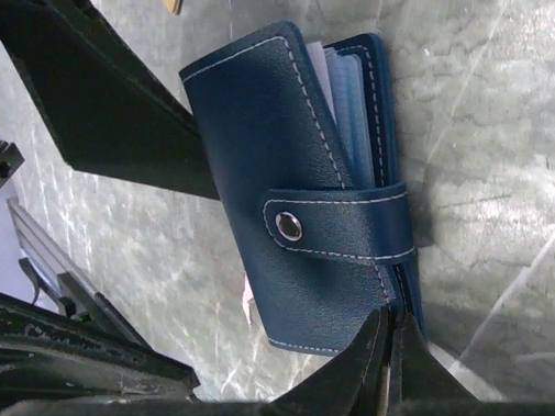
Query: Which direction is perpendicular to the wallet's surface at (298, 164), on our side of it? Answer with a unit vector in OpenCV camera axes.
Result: [-0.73, 0.36, -0.58]
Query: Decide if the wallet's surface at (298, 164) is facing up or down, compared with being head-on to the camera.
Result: Down.
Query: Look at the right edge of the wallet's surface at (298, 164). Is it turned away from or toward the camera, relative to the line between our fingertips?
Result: Toward the camera.
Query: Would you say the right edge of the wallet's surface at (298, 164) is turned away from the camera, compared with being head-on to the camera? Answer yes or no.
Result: No.
